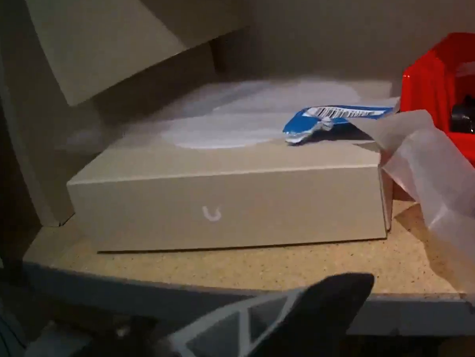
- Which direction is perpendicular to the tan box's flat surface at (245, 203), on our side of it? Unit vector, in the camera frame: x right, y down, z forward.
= [-0.36, 0.44, -0.82]
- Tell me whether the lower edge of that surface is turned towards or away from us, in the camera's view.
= Away.
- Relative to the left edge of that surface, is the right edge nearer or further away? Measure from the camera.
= Nearer.
